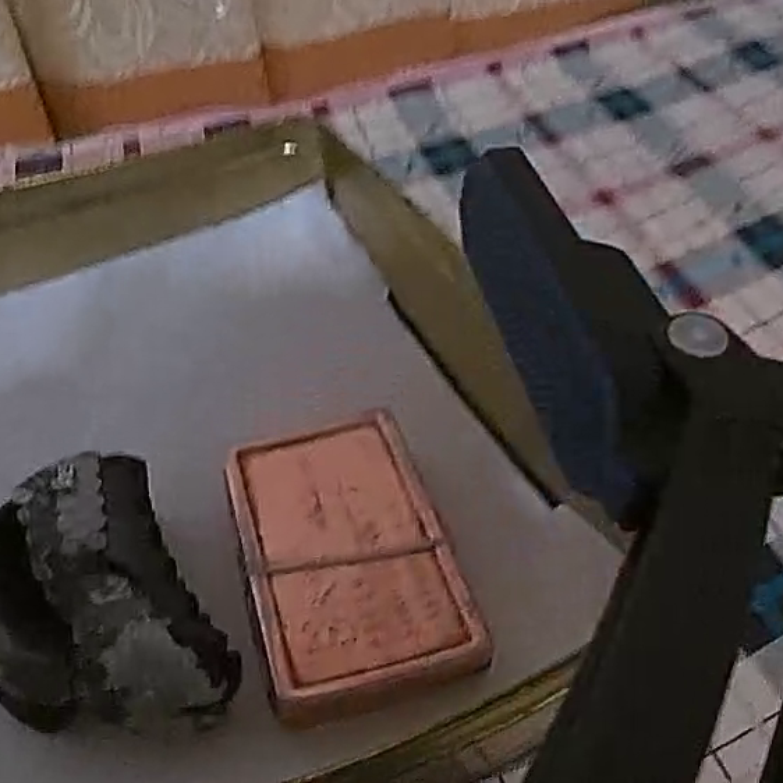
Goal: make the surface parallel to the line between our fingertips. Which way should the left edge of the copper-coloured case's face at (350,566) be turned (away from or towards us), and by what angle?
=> turn it 7 degrees towards us
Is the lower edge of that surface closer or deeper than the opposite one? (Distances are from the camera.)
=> closer
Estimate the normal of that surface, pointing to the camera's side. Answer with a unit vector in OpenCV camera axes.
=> (-0.01, -0.68, -0.74)
